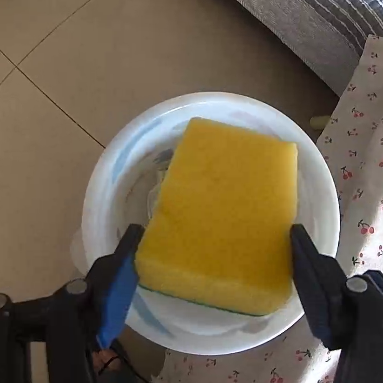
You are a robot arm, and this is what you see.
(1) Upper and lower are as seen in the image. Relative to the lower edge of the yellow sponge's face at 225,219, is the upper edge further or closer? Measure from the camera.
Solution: Further.
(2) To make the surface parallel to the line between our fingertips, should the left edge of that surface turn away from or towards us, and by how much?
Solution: Turn it away from us by 3°.
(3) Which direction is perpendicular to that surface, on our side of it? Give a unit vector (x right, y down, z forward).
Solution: (0.00, -0.54, -0.84)
